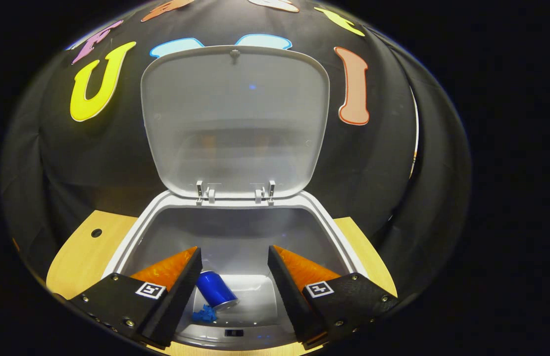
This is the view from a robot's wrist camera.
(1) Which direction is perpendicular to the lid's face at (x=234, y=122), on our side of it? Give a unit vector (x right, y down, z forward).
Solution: [0.19, 0.51, -0.84]
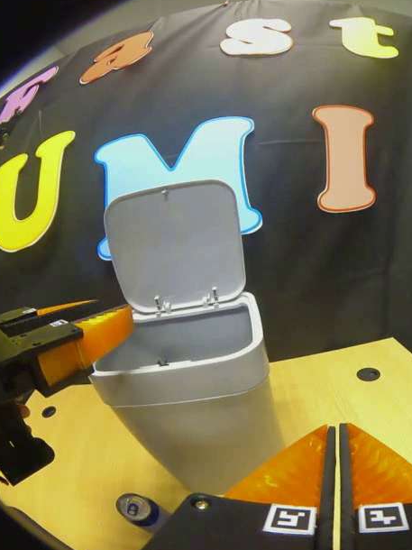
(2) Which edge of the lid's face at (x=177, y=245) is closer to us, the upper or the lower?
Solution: Upper.
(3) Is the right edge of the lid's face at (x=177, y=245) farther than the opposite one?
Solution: No.
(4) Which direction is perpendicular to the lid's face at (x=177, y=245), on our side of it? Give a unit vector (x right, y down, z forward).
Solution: [-0.09, 0.30, -0.95]
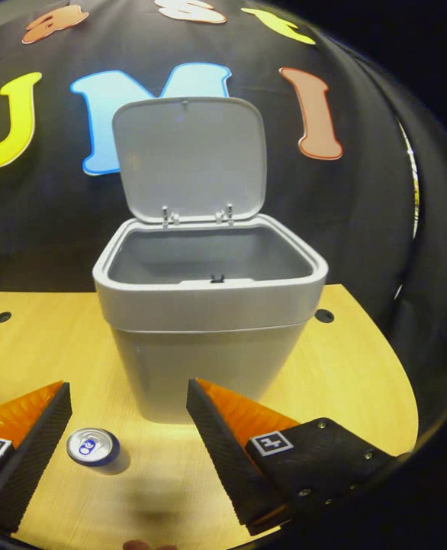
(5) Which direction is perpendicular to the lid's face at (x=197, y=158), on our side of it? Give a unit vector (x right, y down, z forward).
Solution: [0.14, 0.57, -0.81]
